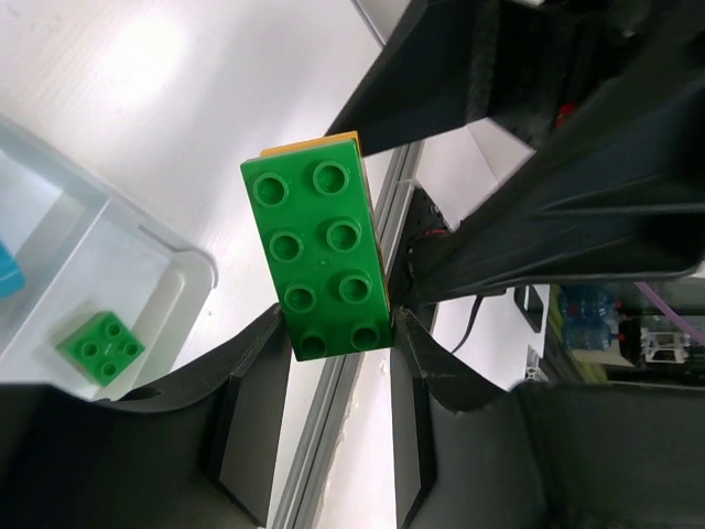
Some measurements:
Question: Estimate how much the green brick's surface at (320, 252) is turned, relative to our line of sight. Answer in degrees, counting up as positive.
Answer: -18

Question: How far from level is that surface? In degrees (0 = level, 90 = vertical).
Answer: 54 degrees

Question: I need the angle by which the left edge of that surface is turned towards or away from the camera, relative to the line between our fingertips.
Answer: 2 degrees towards the camera

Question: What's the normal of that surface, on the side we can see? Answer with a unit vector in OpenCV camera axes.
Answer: x=0.02, y=0.33, z=-0.94

